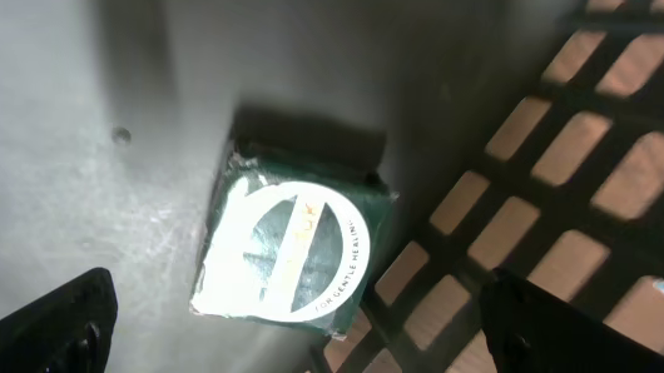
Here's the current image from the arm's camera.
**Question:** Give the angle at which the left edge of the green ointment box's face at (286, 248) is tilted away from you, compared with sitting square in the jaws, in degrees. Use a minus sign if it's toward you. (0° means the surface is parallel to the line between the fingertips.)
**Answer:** -7

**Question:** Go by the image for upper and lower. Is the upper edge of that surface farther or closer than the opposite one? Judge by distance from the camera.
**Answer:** closer

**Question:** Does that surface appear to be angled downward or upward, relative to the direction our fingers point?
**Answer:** up

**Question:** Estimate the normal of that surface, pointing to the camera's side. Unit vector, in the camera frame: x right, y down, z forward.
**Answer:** (0.21, 0.29, -0.93)

